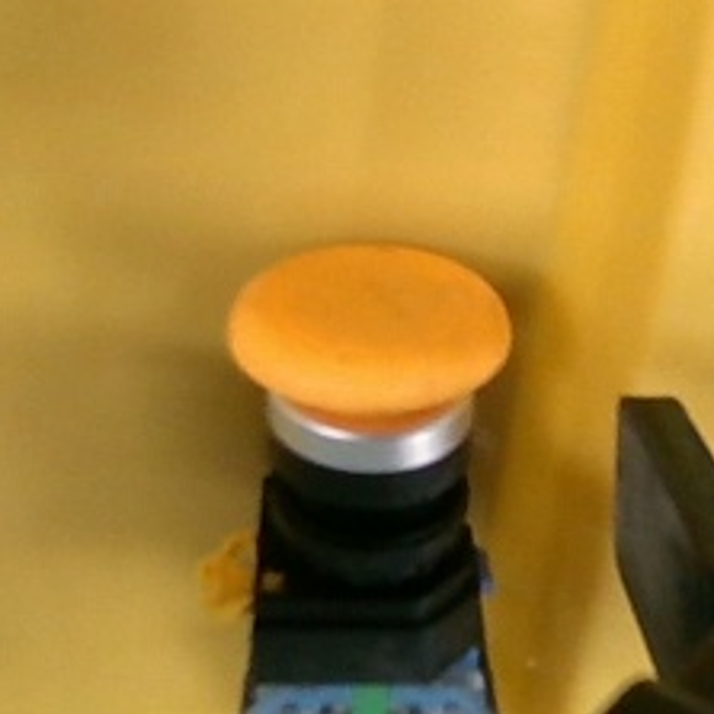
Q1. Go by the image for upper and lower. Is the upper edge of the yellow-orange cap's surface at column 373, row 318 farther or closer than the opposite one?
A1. Farther.

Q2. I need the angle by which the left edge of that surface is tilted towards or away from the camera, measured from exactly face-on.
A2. Towards by 3 degrees.

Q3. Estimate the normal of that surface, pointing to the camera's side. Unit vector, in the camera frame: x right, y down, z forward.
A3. x=0.02, y=-0.74, z=-0.67

